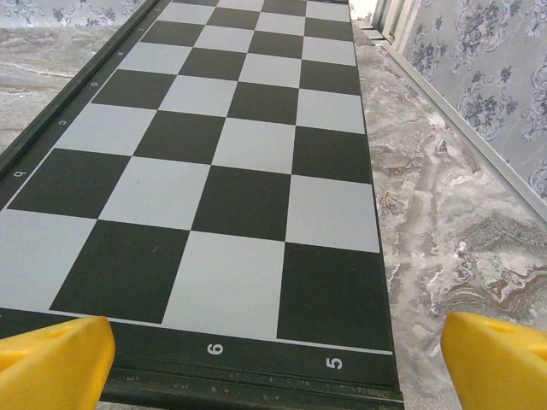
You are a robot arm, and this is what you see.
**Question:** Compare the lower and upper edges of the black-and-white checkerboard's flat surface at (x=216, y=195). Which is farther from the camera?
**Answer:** the upper edge

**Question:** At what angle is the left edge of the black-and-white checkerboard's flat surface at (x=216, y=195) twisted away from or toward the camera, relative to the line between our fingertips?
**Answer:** 5 deg toward the camera

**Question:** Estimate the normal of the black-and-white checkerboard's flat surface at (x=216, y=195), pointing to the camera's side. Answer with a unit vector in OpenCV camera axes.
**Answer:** (0.06, -0.64, -0.77)

